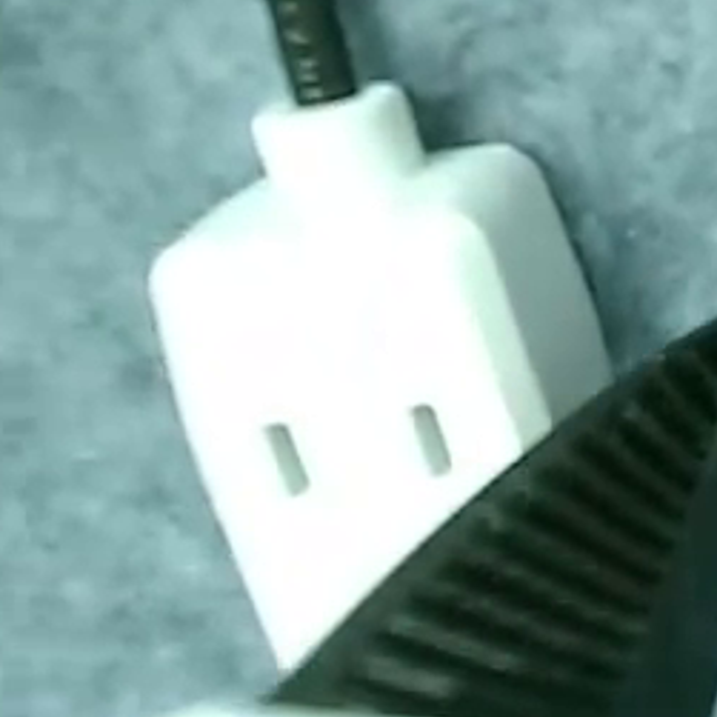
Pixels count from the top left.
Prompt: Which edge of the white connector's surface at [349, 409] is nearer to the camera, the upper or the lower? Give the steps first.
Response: Normal (right, down, forward): [-0.41, 0.48, -0.77]
Result: the upper edge

